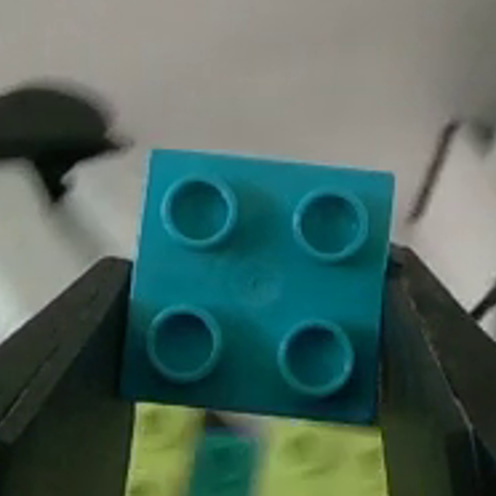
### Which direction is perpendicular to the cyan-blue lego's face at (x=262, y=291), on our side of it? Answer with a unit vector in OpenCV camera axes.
[0.05, -0.13, -0.99]

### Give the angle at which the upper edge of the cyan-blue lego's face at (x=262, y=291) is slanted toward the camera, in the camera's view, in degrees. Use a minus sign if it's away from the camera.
-5

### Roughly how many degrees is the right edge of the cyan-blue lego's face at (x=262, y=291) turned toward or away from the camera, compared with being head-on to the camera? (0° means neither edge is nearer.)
3 deg away.

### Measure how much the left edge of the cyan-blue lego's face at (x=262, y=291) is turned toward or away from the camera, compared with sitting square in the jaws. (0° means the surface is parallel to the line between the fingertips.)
6 deg toward.

